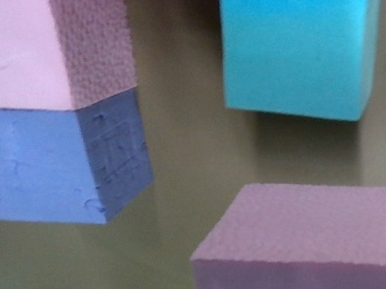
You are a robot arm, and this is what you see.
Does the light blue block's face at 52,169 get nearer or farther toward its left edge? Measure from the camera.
Farther
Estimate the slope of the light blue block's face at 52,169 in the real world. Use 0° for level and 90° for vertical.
9 deg
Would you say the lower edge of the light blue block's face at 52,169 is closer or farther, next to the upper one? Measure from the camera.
Farther
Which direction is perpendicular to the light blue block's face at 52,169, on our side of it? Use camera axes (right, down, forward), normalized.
[-0.31, 0.35, -0.88]
